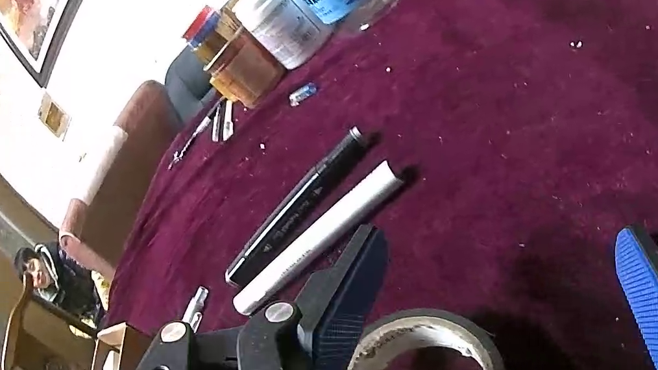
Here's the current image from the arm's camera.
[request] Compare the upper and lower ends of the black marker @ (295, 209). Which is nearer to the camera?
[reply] Upper
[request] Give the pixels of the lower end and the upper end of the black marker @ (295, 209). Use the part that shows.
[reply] (231, 285) and (363, 135)
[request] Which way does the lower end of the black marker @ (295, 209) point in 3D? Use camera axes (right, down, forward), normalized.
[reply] (-0.66, 0.70, 0.26)
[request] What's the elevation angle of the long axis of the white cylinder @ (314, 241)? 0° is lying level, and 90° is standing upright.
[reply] 0°
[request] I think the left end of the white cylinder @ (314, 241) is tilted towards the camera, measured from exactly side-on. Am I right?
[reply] No
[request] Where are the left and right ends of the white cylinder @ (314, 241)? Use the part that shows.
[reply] (236, 310) and (395, 172)
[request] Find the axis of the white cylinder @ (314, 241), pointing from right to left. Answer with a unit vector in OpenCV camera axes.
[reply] (-0.69, 0.61, 0.39)
